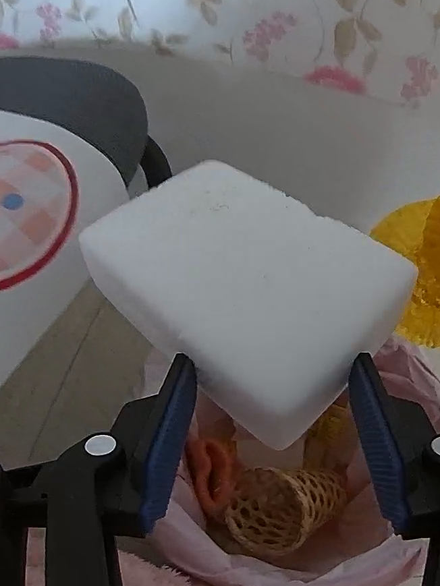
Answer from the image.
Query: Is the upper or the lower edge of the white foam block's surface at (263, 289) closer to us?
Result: the lower edge
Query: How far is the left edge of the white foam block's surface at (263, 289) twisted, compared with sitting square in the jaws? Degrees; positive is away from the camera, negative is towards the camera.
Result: 0
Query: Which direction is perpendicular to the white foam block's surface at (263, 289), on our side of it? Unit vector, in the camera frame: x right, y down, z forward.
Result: x=-0.07, y=-0.61, z=-0.79
